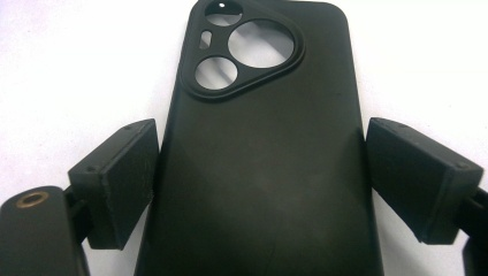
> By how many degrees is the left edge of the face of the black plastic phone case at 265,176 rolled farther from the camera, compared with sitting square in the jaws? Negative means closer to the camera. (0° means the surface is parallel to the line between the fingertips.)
1
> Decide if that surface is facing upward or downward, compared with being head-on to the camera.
up
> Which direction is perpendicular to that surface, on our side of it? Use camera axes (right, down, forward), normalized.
(0.00, -0.41, -0.91)
